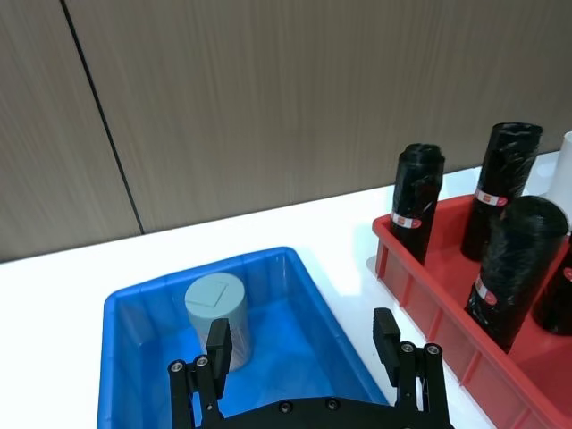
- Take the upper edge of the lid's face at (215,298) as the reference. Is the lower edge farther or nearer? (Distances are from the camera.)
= Nearer
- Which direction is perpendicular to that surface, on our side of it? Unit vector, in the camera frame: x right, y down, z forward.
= x=-0.05, y=-0.81, z=-0.59
